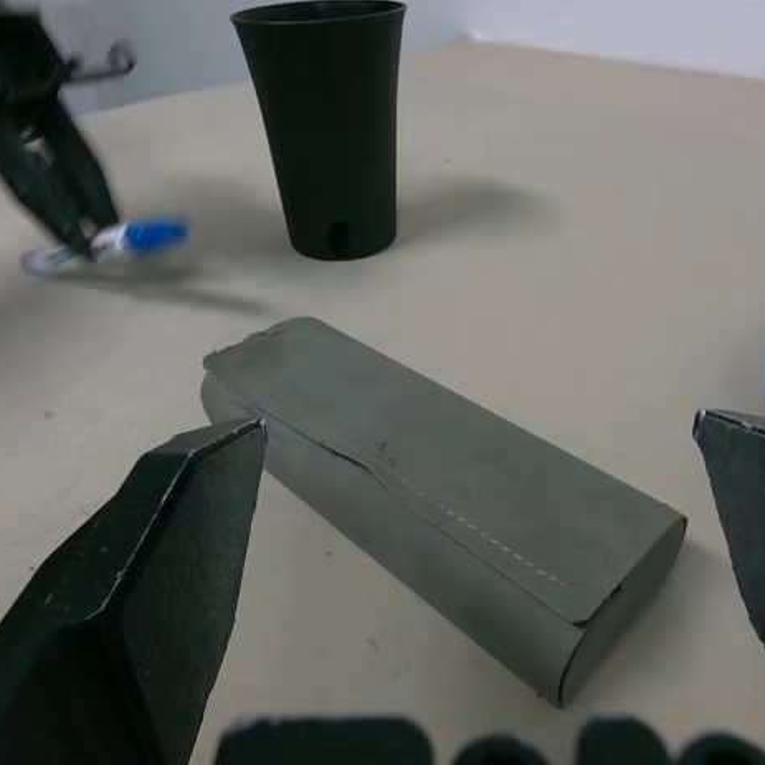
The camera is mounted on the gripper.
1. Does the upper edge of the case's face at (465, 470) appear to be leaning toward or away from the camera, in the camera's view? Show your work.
Normal (right, down, forward): (-0.08, -0.80, -0.60)
Result: Away
